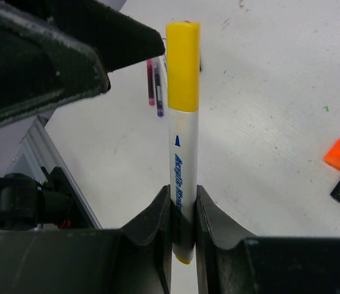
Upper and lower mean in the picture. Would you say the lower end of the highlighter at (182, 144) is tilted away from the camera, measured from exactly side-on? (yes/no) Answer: Yes.
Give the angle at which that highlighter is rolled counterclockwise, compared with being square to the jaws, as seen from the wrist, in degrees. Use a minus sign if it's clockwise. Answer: 0
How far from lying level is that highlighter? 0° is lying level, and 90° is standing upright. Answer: 36 degrees.
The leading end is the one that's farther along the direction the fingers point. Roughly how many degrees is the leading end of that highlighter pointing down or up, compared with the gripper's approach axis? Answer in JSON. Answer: {"direction": "up", "degrees": 67}
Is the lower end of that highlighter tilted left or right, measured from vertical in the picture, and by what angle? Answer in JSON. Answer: {"direction": "right", "degrees": 1}
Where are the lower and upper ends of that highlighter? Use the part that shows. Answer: (184, 263) and (181, 22)
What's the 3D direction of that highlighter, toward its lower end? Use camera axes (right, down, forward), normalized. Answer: [0.03, 0.89, 0.45]
